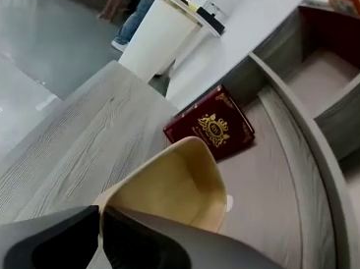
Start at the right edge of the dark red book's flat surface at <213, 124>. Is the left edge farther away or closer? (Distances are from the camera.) Farther away
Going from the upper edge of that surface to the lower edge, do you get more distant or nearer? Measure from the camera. More distant
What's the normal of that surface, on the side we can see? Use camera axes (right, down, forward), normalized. (-0.34, 0.37, -0.87)
